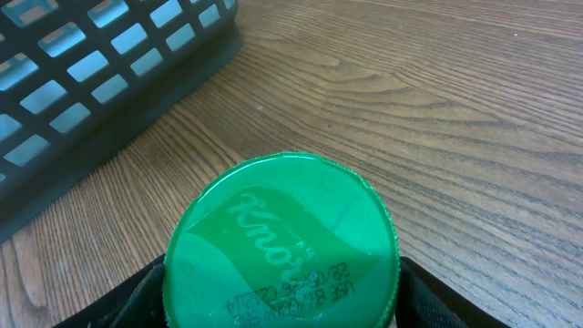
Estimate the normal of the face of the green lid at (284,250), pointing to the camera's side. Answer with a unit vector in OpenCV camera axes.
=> [-0.18, -0.57, -0.80]
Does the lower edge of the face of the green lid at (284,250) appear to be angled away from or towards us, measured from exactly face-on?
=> towards us
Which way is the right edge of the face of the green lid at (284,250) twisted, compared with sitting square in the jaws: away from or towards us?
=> towards us
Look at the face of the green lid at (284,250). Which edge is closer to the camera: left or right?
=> the right edge
